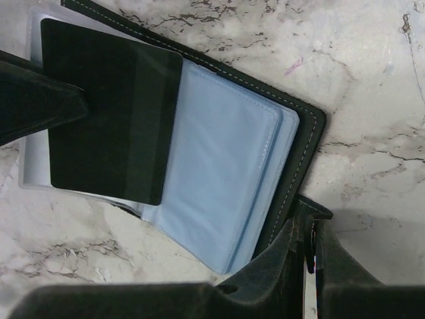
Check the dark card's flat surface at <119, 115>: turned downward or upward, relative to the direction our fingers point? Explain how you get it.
Normal (right, down, forward): (-0.16, 0.36, -0.92)
Fingers: (0.21, -0.72, 0.66)
Result: Up
